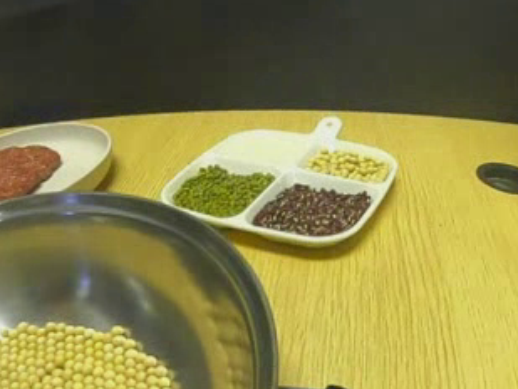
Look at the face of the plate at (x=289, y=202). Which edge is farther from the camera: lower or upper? the upper edge
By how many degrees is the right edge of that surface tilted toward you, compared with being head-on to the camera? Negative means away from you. 4
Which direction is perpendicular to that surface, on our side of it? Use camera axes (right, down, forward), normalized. x=-0.08, y=-0.84, z=-0.54
